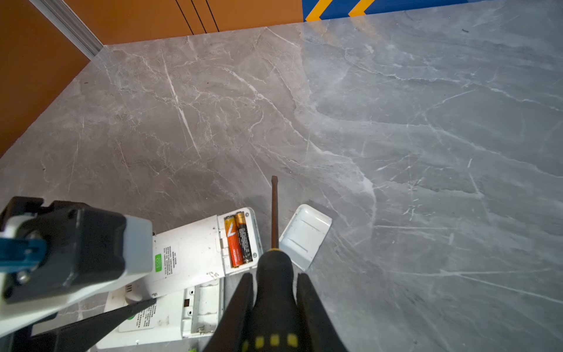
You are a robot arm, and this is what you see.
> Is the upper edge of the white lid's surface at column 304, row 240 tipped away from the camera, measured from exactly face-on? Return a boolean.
true
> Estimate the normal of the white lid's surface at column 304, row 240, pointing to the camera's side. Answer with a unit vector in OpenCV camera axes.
(-0.20, -0.46, -0.86)
